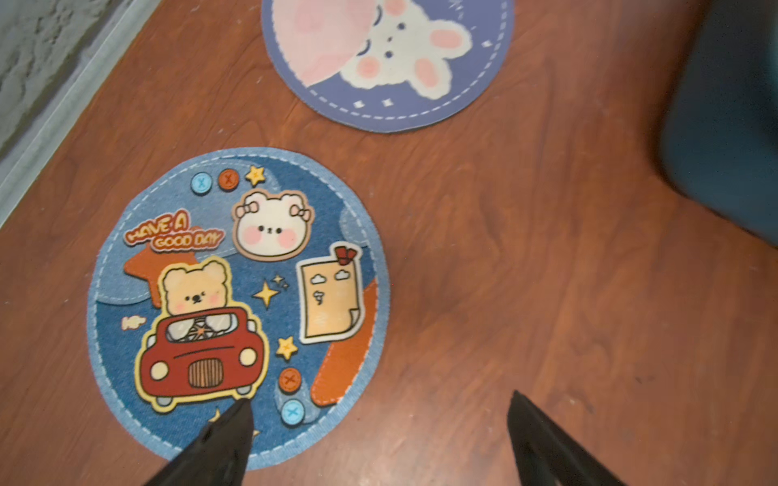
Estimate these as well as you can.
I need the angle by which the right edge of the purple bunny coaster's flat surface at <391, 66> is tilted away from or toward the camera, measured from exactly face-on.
Away from the camera by 1°

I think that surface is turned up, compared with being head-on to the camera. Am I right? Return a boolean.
True

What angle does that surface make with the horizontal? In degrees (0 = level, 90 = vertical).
1°

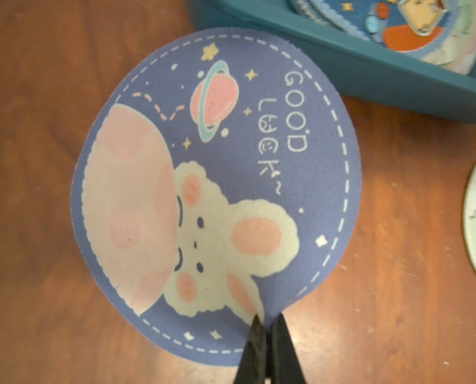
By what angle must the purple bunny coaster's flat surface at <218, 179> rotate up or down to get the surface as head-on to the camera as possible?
Turn it down by 4°

